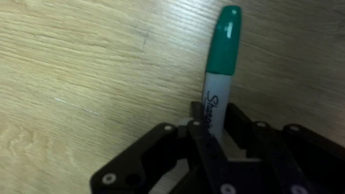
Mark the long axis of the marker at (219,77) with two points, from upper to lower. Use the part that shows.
(229,5) and (209,142)

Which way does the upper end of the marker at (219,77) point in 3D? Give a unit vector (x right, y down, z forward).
x=0.12, y=-0.99, z=-0.11

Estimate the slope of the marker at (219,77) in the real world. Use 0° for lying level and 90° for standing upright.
4 degrees.

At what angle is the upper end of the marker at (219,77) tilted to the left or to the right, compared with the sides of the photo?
To the right by 8 degrees.

